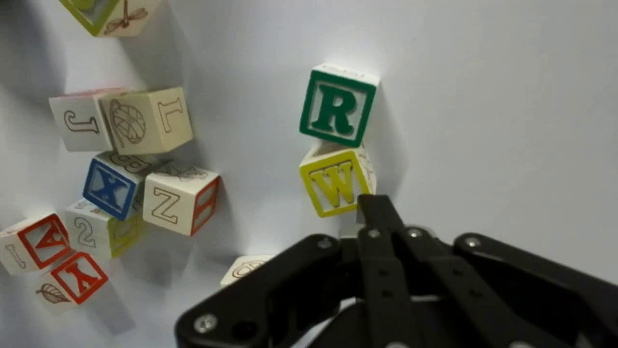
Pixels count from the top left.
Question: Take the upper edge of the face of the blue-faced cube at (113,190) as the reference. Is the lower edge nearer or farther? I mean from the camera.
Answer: Farther

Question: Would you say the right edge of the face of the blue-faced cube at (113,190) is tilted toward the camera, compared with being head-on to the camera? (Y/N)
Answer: Y

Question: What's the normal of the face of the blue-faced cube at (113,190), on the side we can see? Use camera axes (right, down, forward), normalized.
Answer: x=-0.24, y=0.32, z=-0.92

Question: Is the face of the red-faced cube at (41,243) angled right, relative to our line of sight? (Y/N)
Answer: Y

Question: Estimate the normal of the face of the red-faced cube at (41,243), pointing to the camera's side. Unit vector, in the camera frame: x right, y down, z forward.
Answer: x=0.93, y=-0.19, z=-0.30

